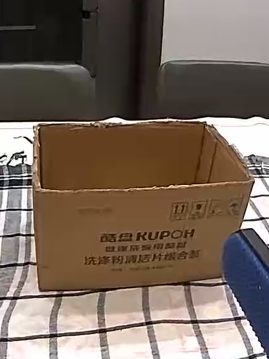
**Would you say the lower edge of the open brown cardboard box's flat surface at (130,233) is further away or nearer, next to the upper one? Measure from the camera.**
further away

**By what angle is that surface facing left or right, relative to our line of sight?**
13° right

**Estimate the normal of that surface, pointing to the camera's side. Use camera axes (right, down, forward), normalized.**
x=0.18, y=0.56, z=-0.81

